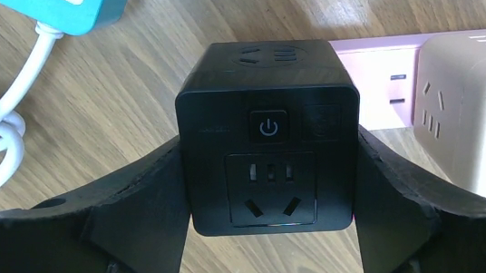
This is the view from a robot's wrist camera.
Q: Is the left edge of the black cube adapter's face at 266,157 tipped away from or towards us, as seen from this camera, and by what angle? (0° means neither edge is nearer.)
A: 0 degrees
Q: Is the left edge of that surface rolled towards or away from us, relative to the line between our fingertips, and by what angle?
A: Towards us by 3 degrees
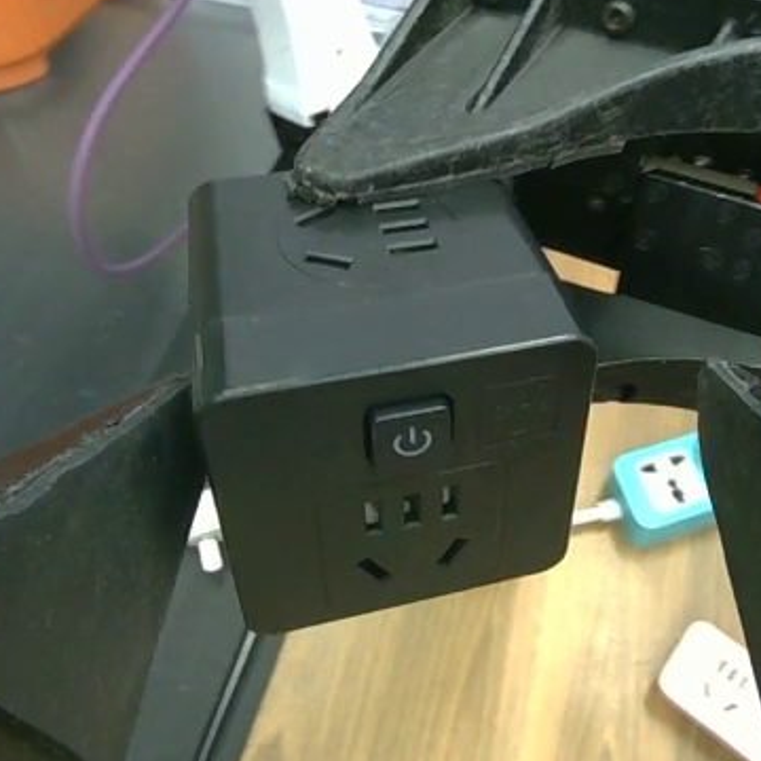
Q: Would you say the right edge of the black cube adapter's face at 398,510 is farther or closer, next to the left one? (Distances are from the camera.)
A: Farther
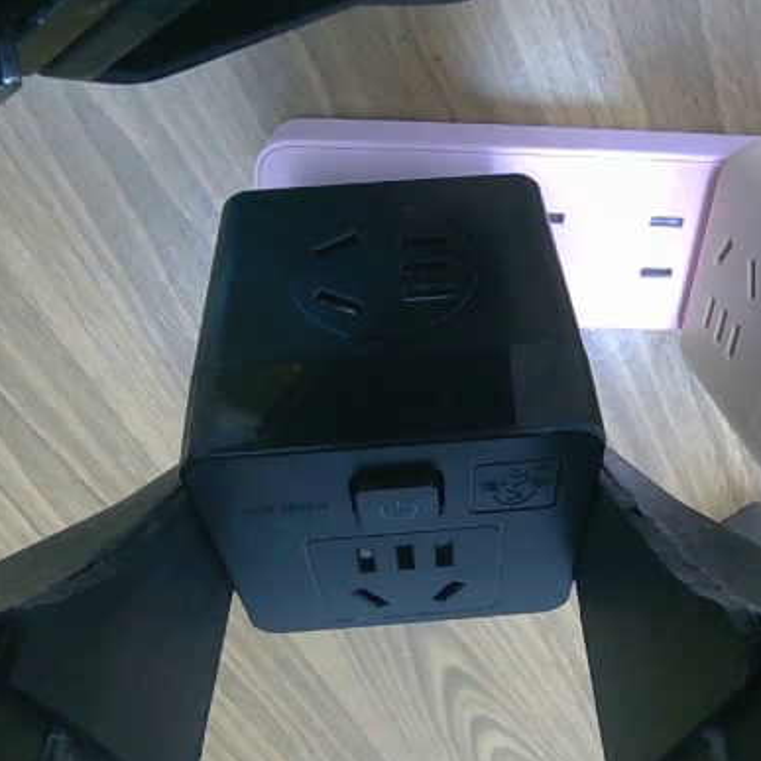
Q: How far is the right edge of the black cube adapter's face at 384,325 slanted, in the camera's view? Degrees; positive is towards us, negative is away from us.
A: 7
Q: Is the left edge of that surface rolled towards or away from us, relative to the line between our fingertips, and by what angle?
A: Away from us by 1 degree
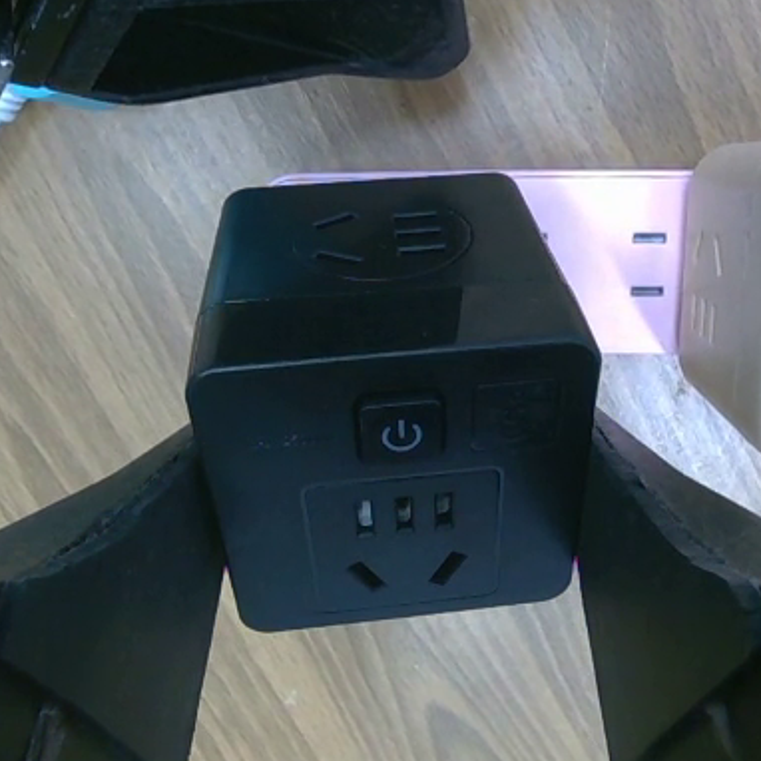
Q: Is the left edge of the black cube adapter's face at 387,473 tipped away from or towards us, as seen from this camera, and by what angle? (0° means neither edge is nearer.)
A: Towards us by 4 degrees
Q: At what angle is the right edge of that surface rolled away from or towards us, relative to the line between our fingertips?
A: Away from us by 5 degrees
